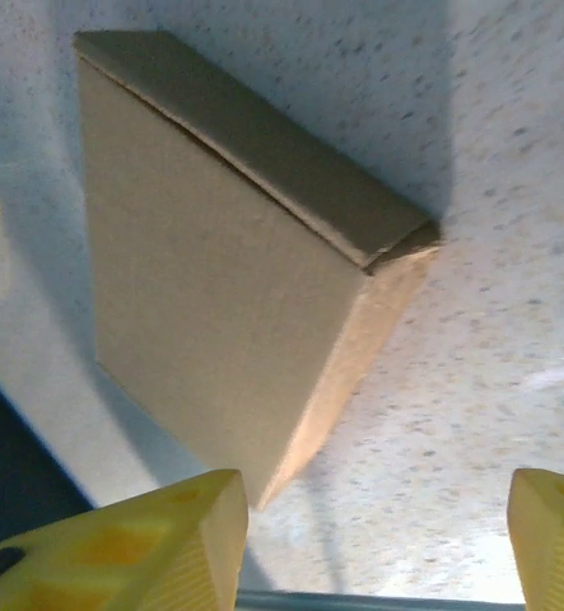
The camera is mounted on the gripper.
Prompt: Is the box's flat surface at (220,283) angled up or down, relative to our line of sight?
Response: Down

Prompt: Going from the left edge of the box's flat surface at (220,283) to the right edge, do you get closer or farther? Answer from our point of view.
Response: Closer

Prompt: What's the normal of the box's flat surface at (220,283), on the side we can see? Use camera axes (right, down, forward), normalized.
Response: x=-0.66, y=0.44, z=-0.61

